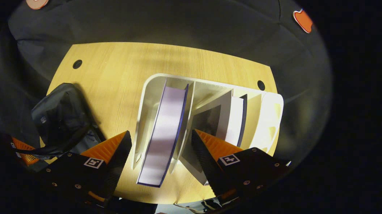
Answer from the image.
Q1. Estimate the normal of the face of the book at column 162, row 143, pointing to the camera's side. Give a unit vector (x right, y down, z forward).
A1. (0.22, -0.15, -0.96)

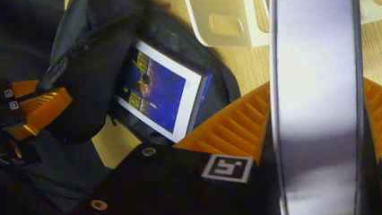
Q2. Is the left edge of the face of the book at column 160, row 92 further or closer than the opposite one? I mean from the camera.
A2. Further.

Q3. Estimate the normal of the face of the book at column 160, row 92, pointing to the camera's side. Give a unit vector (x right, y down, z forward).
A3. (-0.58, 0.33, -0.74)

